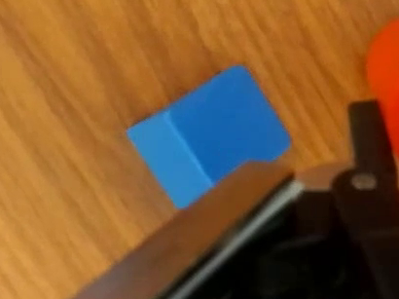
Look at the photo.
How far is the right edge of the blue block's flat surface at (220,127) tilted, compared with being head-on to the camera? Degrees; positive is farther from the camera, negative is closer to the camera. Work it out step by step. Normal (right, down, forward): [0.42, -0.08, -0.90]
Result: 27
